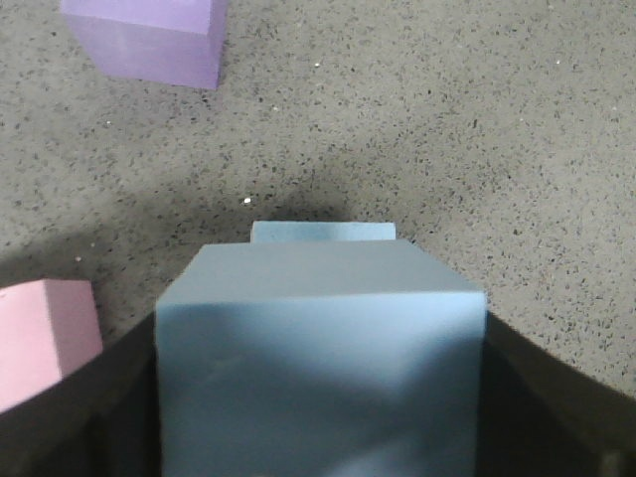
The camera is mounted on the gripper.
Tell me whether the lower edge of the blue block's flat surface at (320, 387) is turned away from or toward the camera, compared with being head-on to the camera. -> away
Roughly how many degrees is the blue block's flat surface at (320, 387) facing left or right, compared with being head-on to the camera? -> 7 degrees right
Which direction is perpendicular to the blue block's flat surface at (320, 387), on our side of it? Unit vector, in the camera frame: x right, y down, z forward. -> [0.10, 0.16, -0.98]
